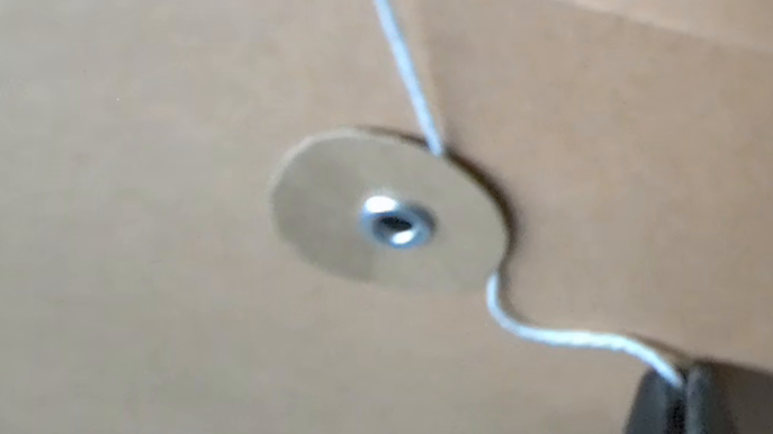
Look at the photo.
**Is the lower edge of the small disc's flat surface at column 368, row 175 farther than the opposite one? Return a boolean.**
true

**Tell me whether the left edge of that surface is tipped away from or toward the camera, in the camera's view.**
away from the camera

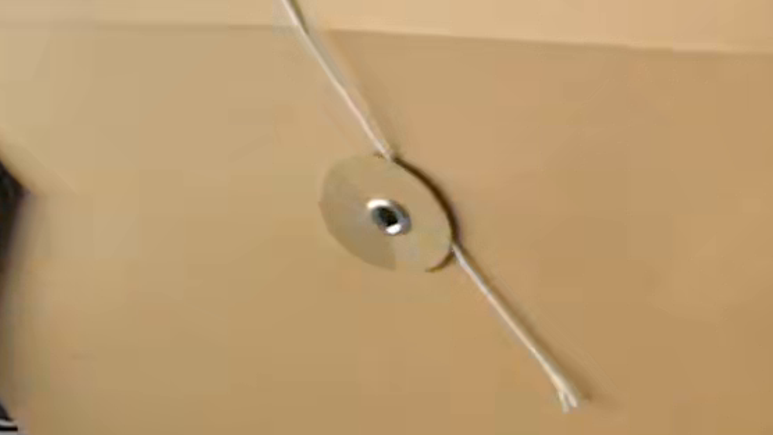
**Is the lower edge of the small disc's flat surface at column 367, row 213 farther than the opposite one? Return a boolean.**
true

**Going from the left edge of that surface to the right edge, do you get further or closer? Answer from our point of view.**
closer

